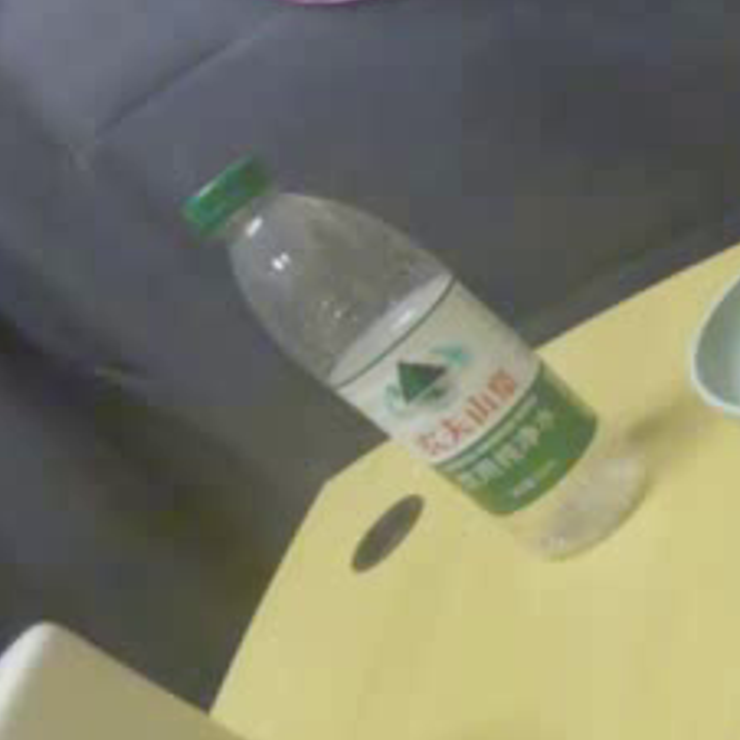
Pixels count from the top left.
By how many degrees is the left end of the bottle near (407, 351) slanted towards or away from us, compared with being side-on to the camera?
5 degrees towards.
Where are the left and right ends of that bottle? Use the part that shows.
(215, 180) and (608, 533)
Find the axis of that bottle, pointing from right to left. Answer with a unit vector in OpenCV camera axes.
[-0.70, -0.71, -0.07]
